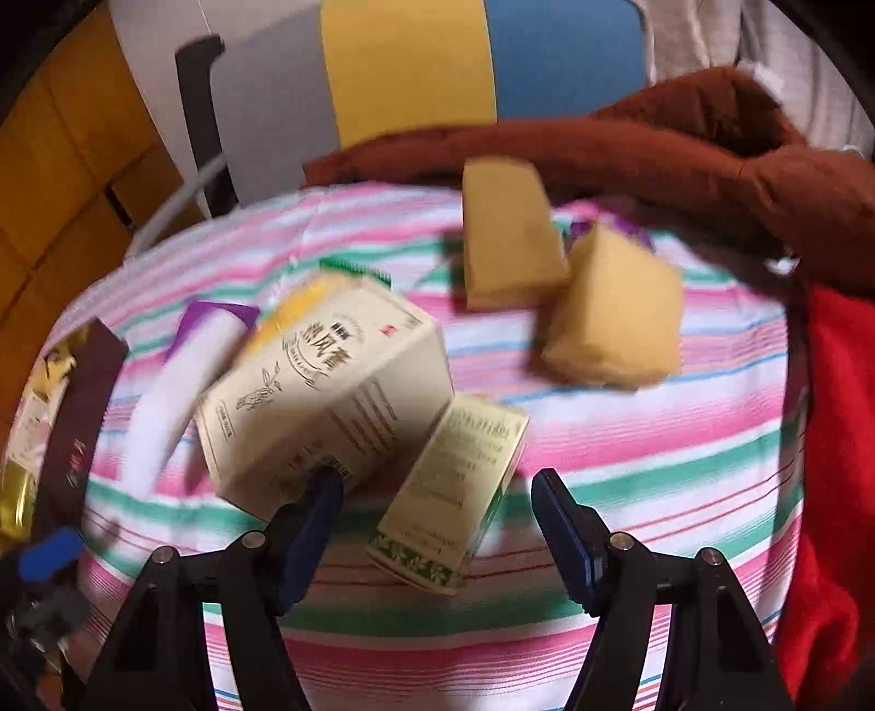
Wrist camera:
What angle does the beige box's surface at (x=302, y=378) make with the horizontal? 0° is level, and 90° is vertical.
2°

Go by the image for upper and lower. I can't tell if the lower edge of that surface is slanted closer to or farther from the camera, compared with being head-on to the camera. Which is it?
Closer

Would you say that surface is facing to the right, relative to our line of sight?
No

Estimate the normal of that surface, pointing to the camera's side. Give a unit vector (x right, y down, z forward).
[-0.14, -0.57, -0.81]

